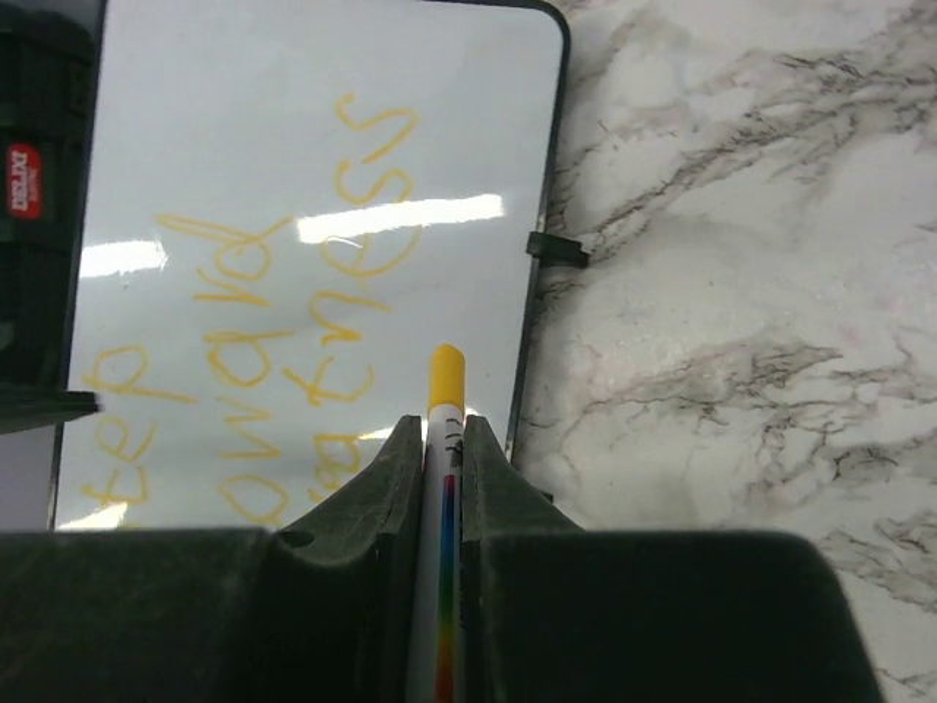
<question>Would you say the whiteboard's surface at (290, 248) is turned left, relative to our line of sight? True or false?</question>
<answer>True</answer>
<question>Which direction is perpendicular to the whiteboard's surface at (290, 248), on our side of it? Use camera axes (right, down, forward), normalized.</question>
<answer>x=-0.11, y=0.03, z=-0.99</answer>
